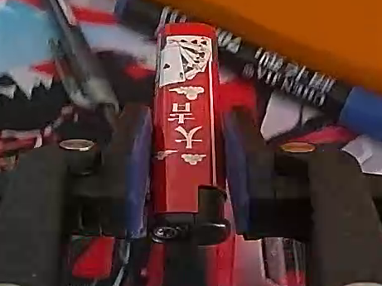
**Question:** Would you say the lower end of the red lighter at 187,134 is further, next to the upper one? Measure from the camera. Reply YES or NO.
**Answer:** NO

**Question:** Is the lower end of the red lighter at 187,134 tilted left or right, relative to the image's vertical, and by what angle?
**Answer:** 0°

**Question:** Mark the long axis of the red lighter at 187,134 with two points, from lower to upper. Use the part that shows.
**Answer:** 187,245 and 187,23

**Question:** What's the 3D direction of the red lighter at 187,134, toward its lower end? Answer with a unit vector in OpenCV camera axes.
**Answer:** (0.00, 0.75, -0.66)

